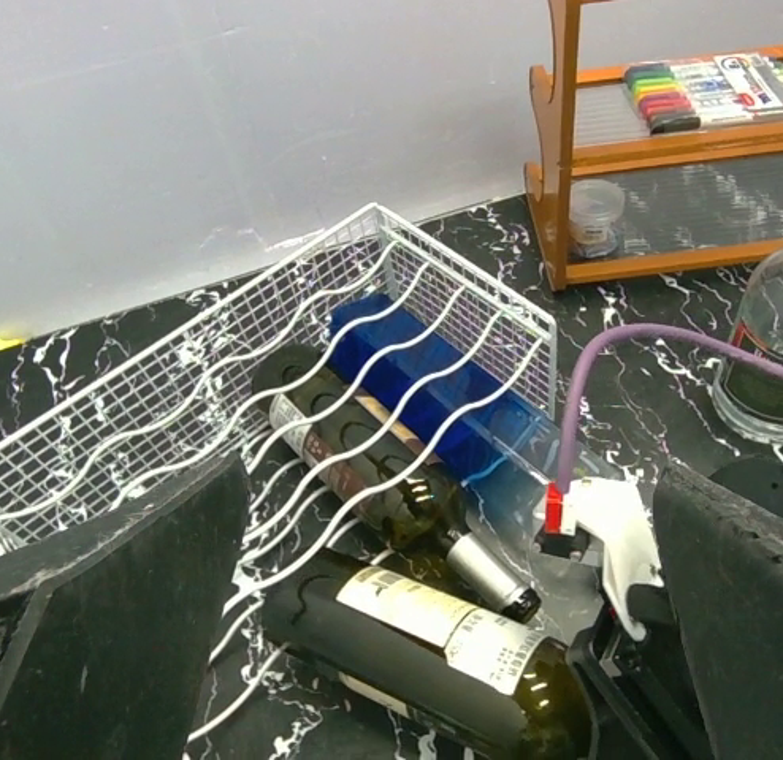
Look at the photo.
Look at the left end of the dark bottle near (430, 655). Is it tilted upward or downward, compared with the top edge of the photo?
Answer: up
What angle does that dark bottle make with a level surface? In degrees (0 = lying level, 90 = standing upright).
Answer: 8°
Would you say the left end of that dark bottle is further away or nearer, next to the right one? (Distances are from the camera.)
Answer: further away
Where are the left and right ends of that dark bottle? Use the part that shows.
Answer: (274, 582) and (595, 732)
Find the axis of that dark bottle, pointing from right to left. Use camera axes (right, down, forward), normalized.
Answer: x=-0.83, y=-0.23, z=0.51
